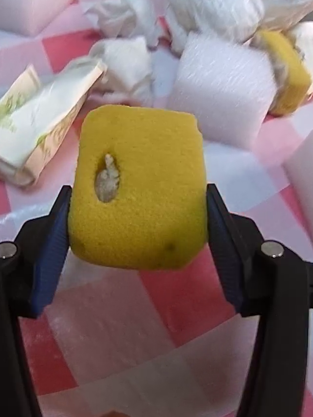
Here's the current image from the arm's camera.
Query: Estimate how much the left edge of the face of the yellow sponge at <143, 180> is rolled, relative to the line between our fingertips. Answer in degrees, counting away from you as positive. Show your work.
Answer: Normal (right, down, forward): [0.11, -0.25, -0.96]
Line between the fingertips: [1.00, -0.01, 0.07]
Result: -2
